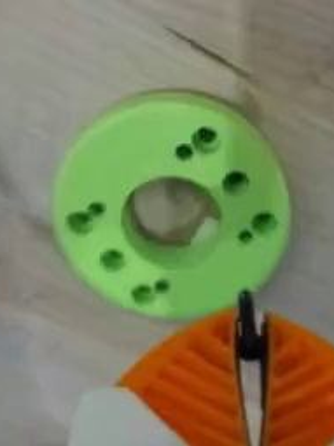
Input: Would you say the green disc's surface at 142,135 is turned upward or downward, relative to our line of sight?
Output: Downward.
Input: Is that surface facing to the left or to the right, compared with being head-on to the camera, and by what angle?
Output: To the left by 6 deg.
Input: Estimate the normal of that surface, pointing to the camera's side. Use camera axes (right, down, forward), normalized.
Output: [-0.07, 0.45, -0.89]
